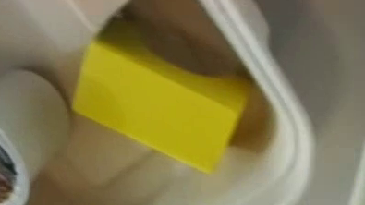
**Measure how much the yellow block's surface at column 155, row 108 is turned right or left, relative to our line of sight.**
16° left.

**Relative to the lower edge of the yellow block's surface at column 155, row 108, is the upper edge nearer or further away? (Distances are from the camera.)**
Nearer.

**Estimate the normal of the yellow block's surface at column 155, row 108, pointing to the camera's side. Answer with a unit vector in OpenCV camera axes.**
(-0.22, 0.33, -0.92)

